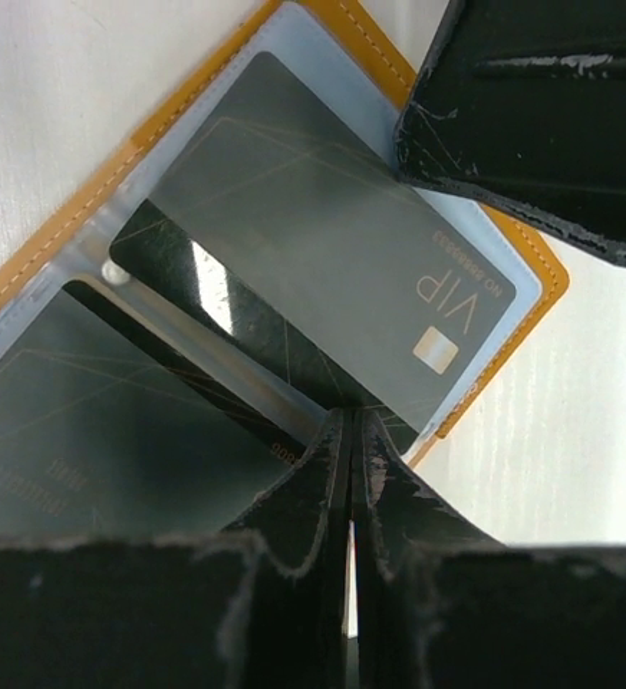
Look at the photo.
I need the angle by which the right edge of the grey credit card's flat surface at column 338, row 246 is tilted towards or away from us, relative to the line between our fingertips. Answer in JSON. {"direction": "away", "degrees": 22}
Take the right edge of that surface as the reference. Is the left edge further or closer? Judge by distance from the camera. Closer
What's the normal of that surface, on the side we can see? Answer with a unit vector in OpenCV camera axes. x=0.30, y=0.13, z=-0.95
